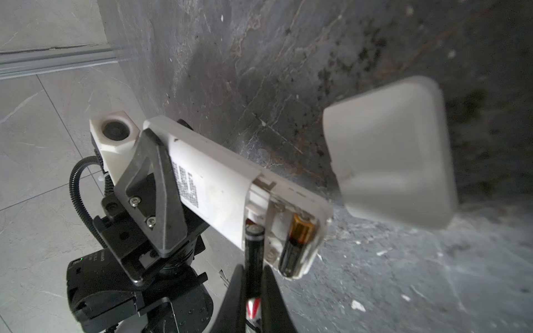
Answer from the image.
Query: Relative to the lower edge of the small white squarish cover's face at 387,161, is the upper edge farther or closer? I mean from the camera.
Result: Closer.
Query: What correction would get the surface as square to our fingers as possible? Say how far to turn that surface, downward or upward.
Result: Turn it upward by 7 degrees.
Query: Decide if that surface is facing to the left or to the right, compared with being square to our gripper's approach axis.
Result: To the left.
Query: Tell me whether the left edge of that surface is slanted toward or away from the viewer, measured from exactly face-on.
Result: Away from the viewer.
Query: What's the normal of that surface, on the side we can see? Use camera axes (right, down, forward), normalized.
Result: (-0.65, 0.40, -0.64)
